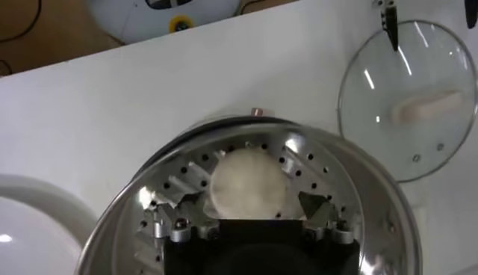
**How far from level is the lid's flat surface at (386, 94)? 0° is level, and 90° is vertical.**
0 deg

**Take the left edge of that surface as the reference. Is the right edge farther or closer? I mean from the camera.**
Farther

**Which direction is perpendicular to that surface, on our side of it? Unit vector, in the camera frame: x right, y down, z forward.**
(0.16, 0.14, -0.98)

